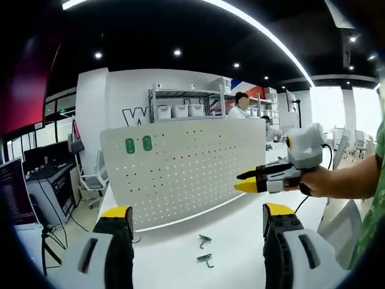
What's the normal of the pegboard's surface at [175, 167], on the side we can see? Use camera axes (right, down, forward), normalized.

x=0.43, y=0.11, z=-0.90

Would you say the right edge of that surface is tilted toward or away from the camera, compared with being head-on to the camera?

Away from the camera

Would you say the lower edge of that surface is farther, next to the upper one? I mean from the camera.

Yes

